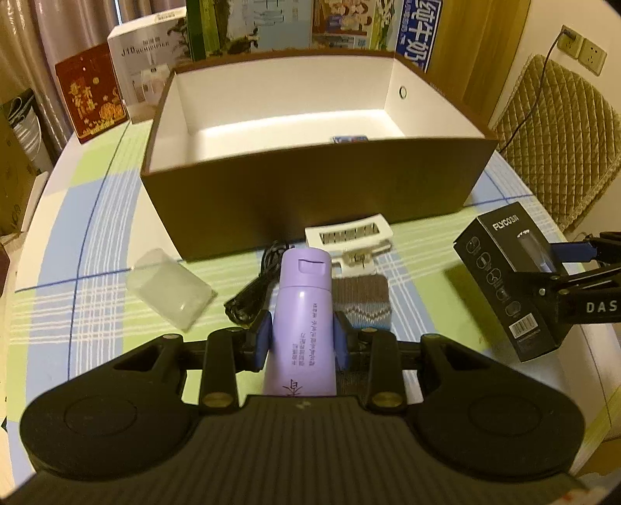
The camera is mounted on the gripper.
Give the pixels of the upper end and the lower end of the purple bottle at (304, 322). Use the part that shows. (307, 247) and (301, 397)
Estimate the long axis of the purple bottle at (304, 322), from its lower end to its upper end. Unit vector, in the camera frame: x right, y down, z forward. x=0.02, y=-0.86, z=0.51
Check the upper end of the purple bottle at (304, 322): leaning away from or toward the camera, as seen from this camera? away
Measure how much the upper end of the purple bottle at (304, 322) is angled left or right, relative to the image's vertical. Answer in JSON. {"direction": "right", "degrees": 2}
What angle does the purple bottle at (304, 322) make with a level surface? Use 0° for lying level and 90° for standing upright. 2°
